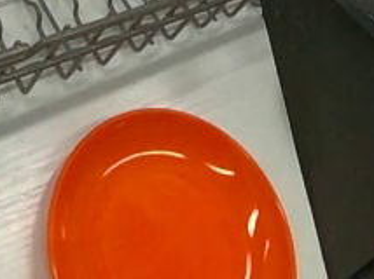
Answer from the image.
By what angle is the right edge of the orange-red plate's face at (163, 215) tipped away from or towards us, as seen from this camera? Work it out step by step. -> Normal (right, down, forward): [0.42, -0.31, -0.85]
Result: Away from us by 24°.
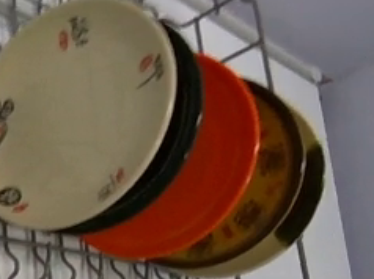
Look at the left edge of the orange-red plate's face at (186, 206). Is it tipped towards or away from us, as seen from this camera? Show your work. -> Normal (right, down, forward): [-0.40, -0.41, -0.82]
Result: Away from us.
